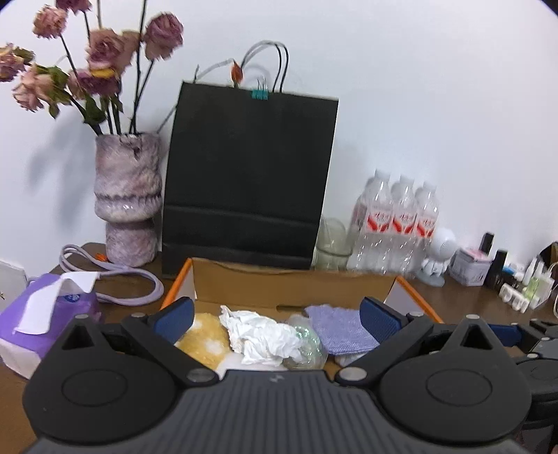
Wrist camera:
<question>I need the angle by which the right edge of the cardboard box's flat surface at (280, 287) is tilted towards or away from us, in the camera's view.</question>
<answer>away by 6°</answer>
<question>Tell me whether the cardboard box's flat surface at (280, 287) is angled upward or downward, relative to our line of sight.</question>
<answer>down</answer>
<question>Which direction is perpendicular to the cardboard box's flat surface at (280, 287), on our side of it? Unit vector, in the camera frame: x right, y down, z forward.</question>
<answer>(0.08, 0.31, -0.95)</answer>
